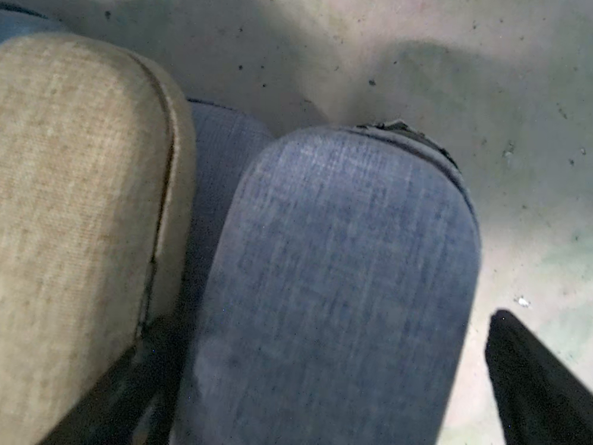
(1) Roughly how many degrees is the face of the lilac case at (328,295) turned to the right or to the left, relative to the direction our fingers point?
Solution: 0°.
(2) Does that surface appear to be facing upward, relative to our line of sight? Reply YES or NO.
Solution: NO
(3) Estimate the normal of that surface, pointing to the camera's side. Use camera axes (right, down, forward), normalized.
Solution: x=-0.07, y=0.24, z=-0.97
